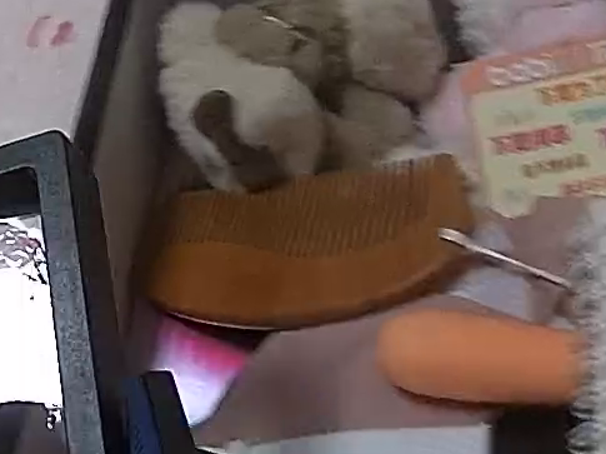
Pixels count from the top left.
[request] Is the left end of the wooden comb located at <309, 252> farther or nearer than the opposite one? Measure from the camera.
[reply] farther
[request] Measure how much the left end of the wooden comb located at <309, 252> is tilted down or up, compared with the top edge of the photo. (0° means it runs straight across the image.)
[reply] down by 10 deg
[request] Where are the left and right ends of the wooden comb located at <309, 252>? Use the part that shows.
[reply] <143, 279> and <474, 223>
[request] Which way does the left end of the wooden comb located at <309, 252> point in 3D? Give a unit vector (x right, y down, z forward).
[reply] (-0.85, 0.16, 0.50)
